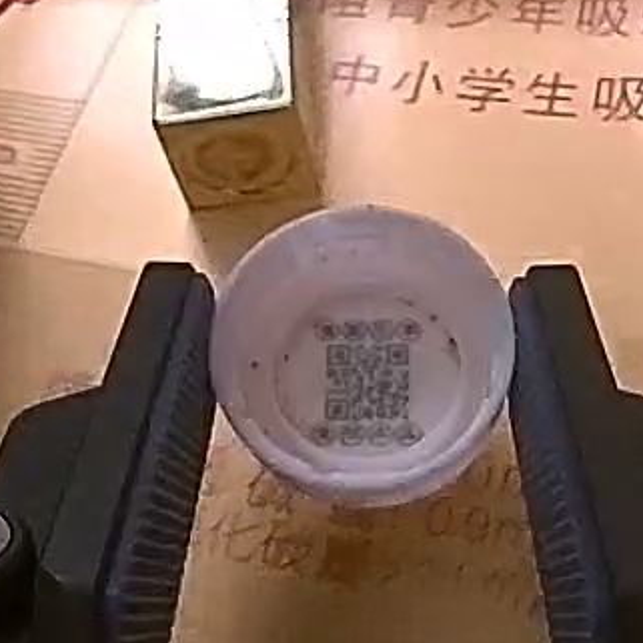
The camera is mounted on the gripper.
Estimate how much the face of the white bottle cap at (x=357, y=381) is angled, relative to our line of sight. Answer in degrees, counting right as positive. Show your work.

Normal (right, down, forward): (-0.21, -0.10, -0.97)
Result: -11

